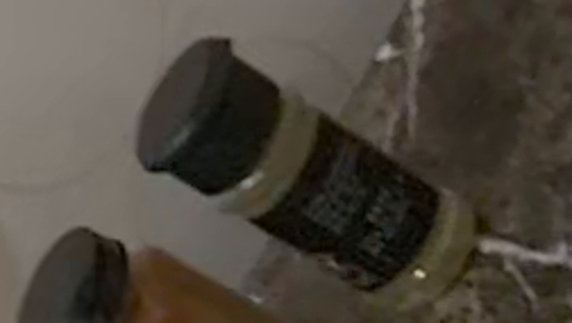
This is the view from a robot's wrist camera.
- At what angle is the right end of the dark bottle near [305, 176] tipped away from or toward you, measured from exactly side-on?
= 27° away
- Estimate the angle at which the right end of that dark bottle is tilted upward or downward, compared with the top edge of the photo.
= 32° down
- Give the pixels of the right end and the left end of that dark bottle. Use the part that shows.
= [460, 272] and [155, 83]
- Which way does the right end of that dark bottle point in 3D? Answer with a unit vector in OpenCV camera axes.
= x=0.77, y=0.48, z=0.43
